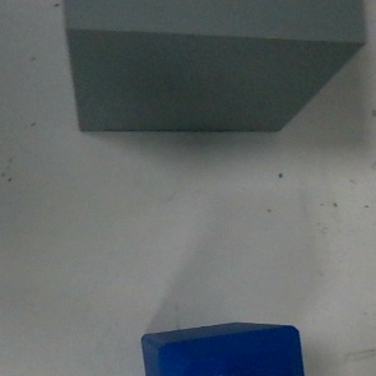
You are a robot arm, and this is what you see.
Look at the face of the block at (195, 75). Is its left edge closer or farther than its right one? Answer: closer
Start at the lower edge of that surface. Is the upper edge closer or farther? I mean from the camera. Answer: closer
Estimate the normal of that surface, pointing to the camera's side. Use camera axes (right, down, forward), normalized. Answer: (0.07, 0.97, -0.24)
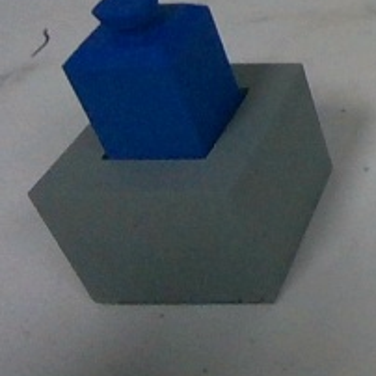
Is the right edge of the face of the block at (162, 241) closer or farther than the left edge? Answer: closer
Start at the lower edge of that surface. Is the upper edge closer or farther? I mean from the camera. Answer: closer
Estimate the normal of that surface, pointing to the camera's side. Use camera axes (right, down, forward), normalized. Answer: (-0.37, 0.70, -0.61)
